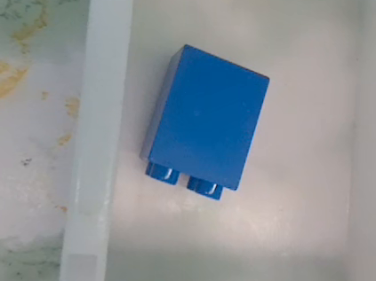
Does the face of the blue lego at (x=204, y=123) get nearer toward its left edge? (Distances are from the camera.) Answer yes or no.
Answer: Yes
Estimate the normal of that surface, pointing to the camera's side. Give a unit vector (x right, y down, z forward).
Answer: (0.18, -0.02, -0.98)
